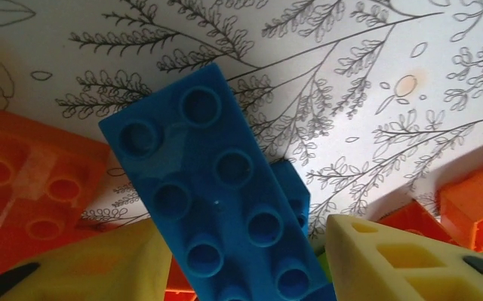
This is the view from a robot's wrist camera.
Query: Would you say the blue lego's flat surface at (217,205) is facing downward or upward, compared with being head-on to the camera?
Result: Downward
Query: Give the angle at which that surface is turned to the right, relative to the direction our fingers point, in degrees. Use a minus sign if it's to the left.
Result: 5
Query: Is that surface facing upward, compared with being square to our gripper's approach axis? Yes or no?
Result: Yes
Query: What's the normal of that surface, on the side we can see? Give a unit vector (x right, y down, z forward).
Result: (0.06, 0.20, -0.98)
